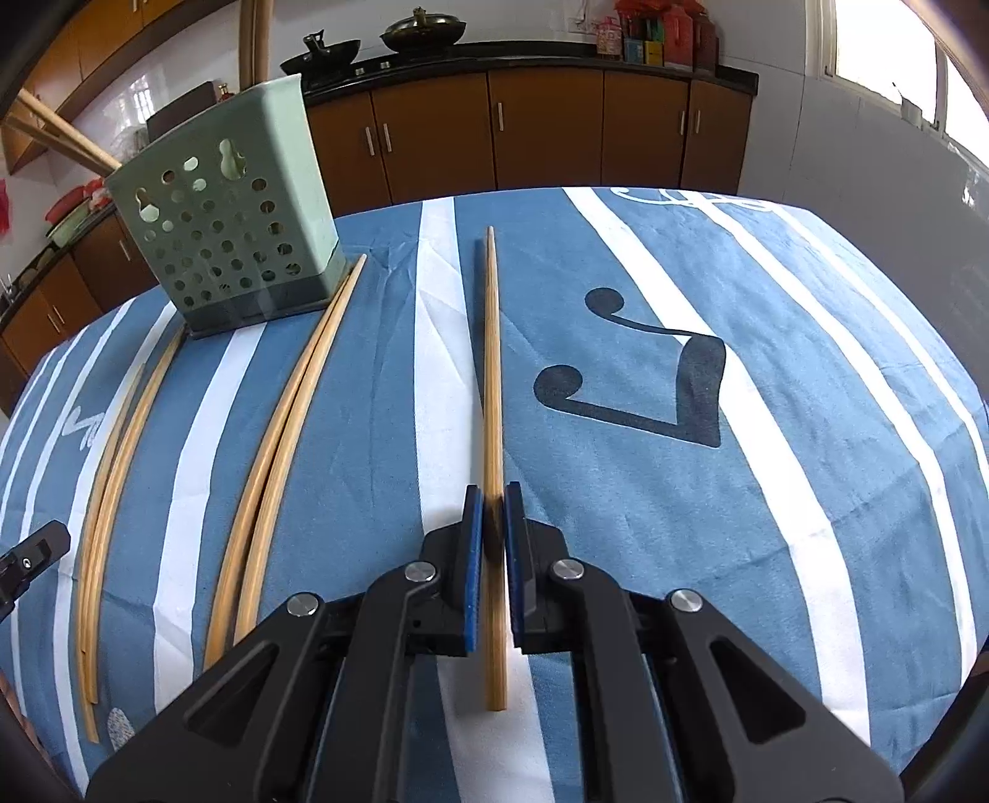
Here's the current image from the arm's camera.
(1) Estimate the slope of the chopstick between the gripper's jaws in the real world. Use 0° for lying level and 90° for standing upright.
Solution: 1°.
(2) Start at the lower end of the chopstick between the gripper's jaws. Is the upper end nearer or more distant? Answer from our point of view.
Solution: More distant.
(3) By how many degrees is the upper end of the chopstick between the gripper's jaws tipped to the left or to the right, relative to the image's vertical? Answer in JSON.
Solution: {"direction": "none", "degrees": 0}
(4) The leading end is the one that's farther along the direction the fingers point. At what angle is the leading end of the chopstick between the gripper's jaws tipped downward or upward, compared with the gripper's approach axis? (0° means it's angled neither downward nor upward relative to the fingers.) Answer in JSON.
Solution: {"direction": "up", "degrees": 37}
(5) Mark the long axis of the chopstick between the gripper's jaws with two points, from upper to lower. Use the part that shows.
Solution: (491, 226) and (495, 710)
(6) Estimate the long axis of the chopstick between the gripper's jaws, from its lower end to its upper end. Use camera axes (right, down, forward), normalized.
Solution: x=-0.01, y=-0.79, z=0.62
